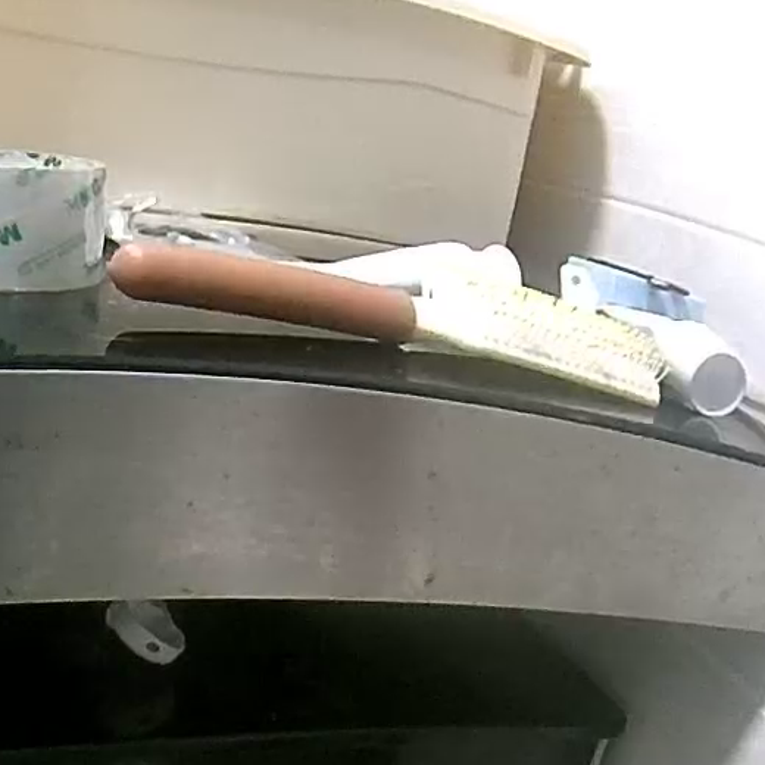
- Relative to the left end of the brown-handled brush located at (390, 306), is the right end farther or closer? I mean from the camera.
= farther
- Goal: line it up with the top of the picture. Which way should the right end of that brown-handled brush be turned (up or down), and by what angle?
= turn it 9° up
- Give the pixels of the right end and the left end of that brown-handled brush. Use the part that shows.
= (664, 367) and (109, 277)
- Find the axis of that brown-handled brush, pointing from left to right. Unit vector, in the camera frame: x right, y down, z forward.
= x=0.89, y=0.07, z=0.46
